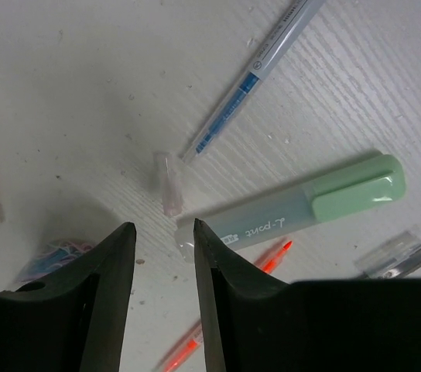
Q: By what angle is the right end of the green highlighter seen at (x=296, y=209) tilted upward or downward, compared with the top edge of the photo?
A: Upward by 17 deg.
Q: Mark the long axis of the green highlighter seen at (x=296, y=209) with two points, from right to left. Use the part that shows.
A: (x=405, y=174) and (x=206, y=237)
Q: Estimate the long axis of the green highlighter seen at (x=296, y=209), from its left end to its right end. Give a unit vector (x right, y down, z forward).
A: x=0.92, y=-0.34, z=-0.21
